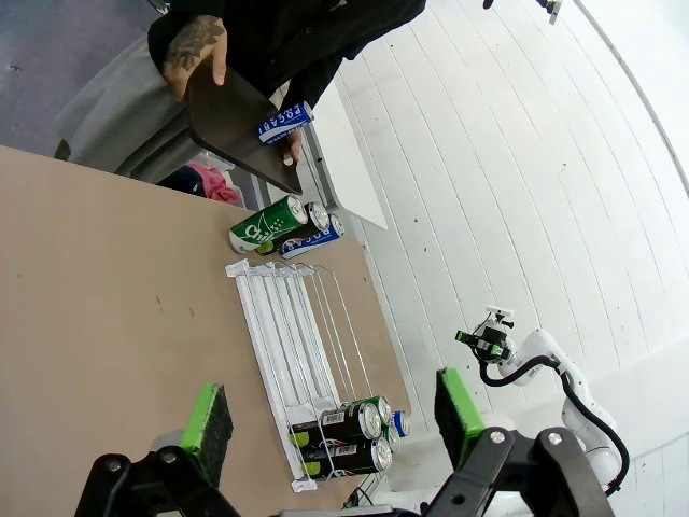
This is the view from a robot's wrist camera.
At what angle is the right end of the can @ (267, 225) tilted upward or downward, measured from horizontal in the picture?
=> Up by 28 deg.
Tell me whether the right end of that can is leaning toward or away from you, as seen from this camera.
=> Toward.
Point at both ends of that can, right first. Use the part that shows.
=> (302, 206) and (231, 244)
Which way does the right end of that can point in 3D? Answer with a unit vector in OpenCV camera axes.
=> (0.86, -0.37, -0.35)
